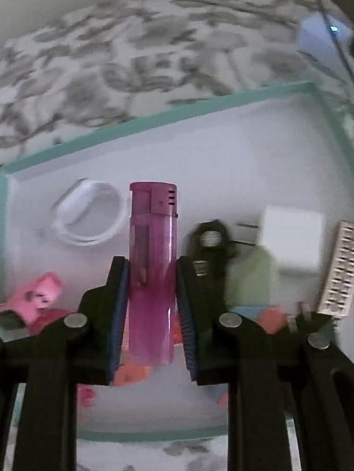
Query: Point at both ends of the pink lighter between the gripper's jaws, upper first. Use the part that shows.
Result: <153, 181> and <150, 366>
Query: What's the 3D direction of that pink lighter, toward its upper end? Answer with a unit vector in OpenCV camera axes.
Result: (0.01, -1.00, 0.02)
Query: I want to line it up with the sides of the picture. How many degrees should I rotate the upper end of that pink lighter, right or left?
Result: Turn it left by 1°.
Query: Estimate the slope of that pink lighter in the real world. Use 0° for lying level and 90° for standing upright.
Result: 13°.
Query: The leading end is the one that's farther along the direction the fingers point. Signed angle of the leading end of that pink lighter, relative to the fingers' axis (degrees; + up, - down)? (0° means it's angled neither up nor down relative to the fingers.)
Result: 65
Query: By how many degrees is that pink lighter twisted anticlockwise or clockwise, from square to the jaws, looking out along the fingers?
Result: Clockwise by 1°.
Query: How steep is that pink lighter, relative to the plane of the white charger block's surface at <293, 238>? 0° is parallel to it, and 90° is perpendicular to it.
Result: 14°.
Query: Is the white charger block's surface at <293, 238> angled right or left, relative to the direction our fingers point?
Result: Left.
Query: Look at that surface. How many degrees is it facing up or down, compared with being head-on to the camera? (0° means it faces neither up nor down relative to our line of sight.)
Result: Up by 14°.
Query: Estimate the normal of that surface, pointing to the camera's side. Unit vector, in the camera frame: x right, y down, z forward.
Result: (-0.16, -0.26, -0.95)
